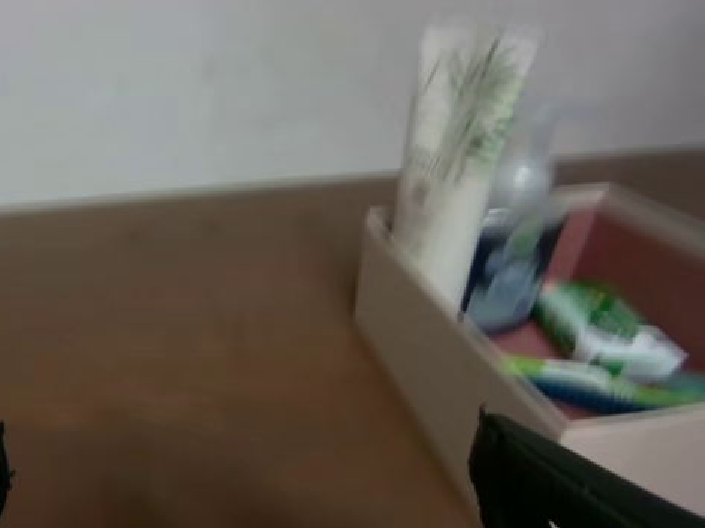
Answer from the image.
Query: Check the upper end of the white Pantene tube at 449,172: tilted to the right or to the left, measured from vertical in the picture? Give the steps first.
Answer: Ends: upper 478,27; lower 423,301
Result: Right.
